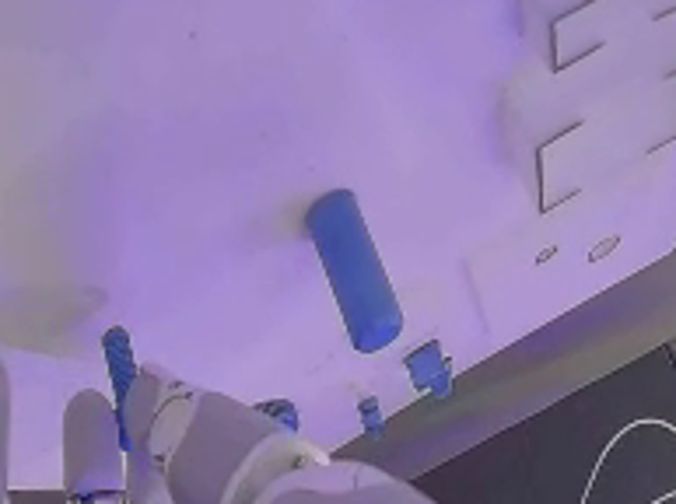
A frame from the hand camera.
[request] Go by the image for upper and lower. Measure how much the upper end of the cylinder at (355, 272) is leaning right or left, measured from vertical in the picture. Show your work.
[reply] Ends: upper (323, 197); lower (385, 346)
Result: 23 deg left
